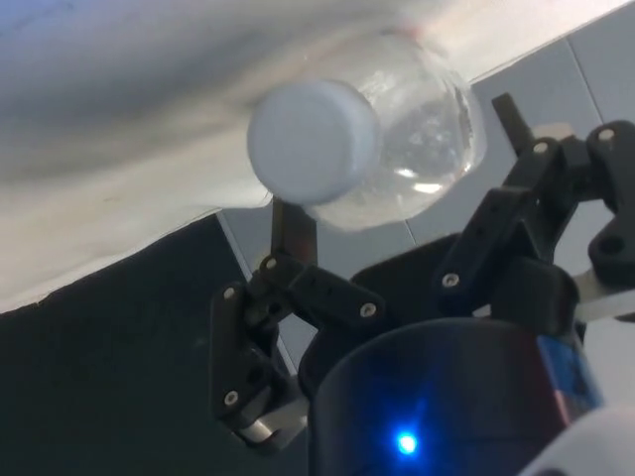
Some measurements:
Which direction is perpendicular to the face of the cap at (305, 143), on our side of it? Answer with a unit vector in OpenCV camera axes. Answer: x=-0.30, y=0.24, z=-0.92
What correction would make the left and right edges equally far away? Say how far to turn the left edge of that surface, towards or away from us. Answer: turn it 19° towards us
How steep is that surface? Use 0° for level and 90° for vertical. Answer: 87°
